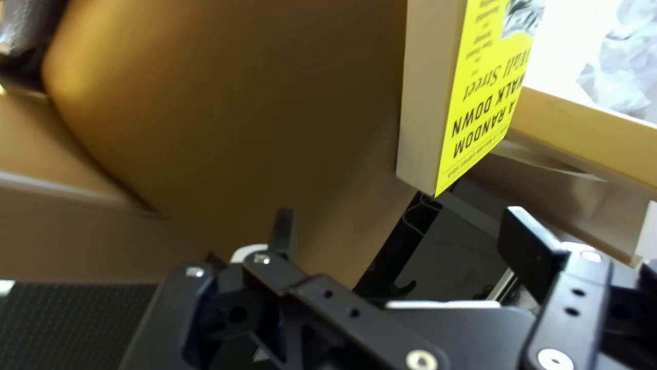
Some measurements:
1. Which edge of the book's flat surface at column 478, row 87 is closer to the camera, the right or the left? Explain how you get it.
Normal (right, down, forward): [0.66, 0.47, -0.58]
Result: Left.
